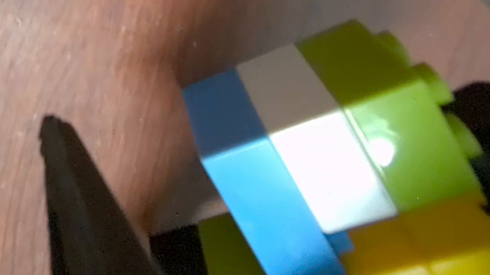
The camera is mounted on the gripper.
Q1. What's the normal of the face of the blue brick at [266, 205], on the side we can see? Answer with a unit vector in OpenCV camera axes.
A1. x=0.26, y=0.60, z=-0.76

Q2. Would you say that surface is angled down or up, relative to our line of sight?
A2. Down.

